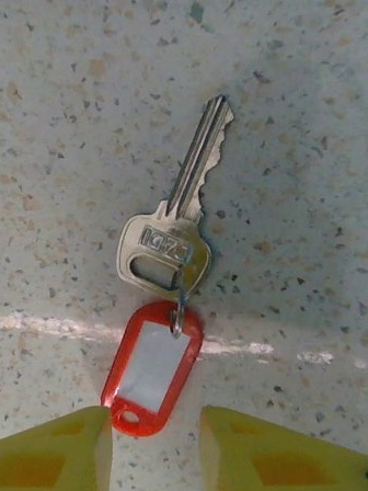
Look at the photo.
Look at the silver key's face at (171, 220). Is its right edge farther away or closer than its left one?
Closer
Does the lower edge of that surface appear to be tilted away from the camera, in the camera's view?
Yes
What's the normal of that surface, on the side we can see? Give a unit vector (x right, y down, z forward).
[-0.16, 0.24, -0.96]
